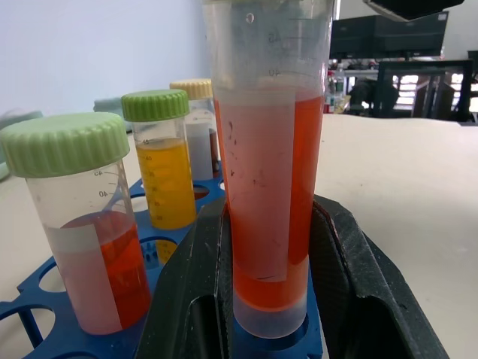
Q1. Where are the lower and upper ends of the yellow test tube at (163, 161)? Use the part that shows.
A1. (177, 228) and (150, 91)

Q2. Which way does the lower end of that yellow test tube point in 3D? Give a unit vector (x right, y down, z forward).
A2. [0.08, 0.90, 0.42]

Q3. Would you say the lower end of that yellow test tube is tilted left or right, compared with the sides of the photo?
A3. Right

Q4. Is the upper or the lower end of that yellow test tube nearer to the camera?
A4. Upper

